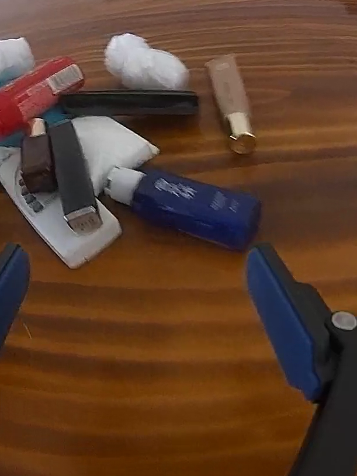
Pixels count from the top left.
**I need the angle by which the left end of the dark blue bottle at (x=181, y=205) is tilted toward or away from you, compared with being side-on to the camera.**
21° away

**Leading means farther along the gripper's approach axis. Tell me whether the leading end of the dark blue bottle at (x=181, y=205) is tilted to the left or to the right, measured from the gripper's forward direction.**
left

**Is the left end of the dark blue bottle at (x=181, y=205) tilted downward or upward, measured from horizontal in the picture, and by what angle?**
20° up

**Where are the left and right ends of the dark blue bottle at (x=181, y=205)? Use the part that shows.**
(x=107, y=178) and (x=256, y=231)

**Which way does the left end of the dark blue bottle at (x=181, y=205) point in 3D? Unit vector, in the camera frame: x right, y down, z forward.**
[-0.88, -0.36, 0.32]

